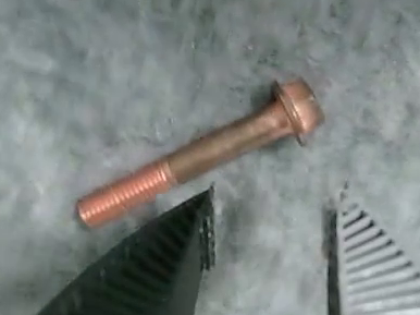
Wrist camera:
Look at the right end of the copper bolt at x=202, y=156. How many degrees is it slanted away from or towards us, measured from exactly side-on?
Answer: 3 degrees towards.
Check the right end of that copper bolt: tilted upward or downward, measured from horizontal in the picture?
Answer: Up.
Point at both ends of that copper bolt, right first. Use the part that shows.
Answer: x=317, y=99 and x=78, y=218
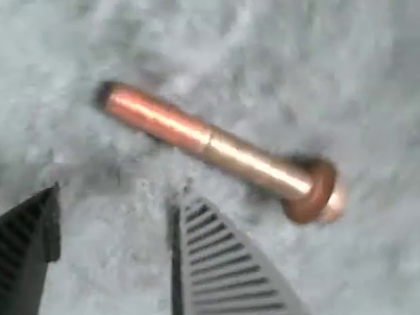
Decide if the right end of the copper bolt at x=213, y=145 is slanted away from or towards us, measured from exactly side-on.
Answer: Away.
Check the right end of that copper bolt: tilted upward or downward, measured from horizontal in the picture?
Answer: Down.
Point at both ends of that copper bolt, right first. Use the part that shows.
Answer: x=344, y=208 and x=99, y=90
